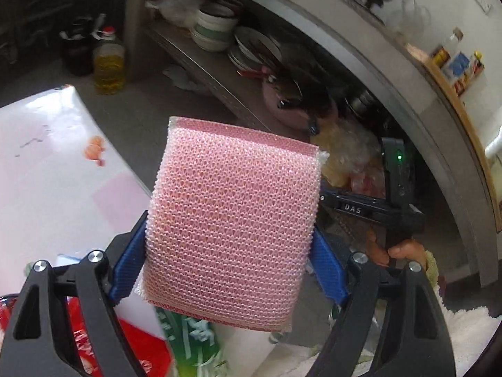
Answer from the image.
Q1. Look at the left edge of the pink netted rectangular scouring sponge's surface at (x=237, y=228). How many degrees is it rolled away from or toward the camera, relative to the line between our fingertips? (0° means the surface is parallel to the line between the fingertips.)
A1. away from the camera by 2 deg

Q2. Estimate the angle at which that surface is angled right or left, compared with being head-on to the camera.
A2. right by 2 deg

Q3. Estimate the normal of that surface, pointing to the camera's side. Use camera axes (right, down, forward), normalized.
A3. [0.09, -0.08, -0.99]

